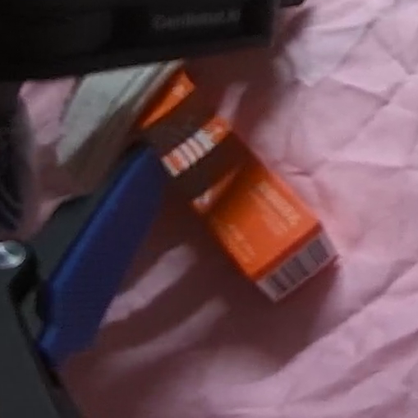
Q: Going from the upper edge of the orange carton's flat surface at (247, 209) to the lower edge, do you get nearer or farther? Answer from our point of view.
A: Nearer.
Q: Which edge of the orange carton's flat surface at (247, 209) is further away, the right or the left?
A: The left edge.
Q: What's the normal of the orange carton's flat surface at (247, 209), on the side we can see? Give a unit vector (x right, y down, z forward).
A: (-0.35, -0.45, -0.82)
